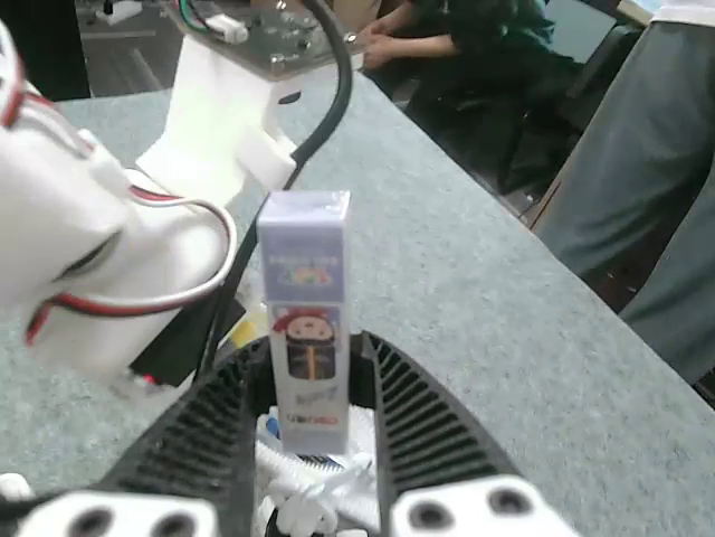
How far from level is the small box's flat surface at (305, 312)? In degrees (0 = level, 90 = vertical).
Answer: 68 degrees
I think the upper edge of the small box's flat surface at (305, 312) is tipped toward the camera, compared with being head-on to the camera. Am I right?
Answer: yes
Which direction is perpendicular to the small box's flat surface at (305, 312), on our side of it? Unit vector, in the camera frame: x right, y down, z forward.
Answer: [0.02, 0.47, -0.88]
